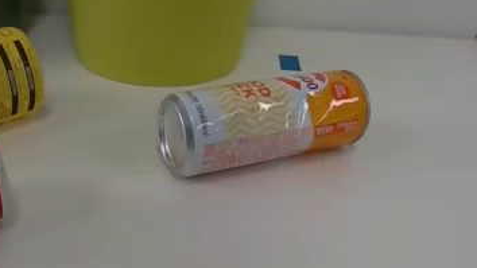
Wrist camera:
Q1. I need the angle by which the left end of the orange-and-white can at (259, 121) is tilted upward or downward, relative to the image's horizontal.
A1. 10° down

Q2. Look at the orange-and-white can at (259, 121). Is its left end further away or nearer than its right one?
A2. nearer

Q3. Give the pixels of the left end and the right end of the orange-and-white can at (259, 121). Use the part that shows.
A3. (158, 139) and (368, 102)

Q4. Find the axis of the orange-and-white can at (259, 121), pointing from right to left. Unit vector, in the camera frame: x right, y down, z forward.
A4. x=-0.87, y=0.15, z=-0.46

